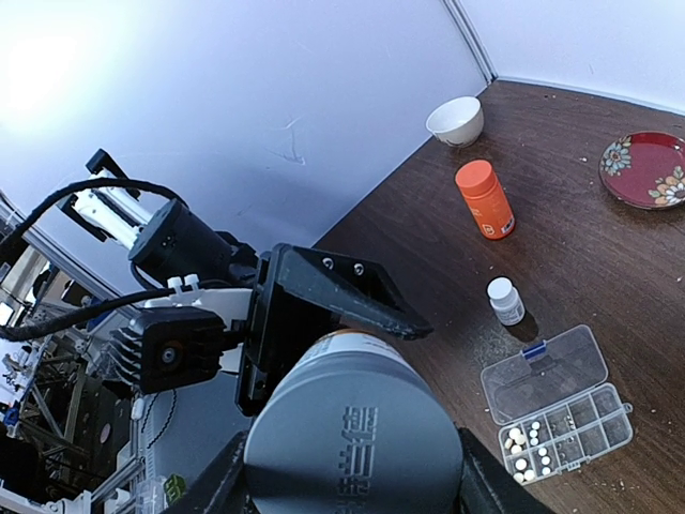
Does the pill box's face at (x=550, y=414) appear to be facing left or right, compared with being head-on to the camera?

Left

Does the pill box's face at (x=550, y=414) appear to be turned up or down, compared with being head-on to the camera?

Up

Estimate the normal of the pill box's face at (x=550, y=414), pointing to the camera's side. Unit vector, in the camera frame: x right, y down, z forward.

[-0.58, -0.62, -0.52]

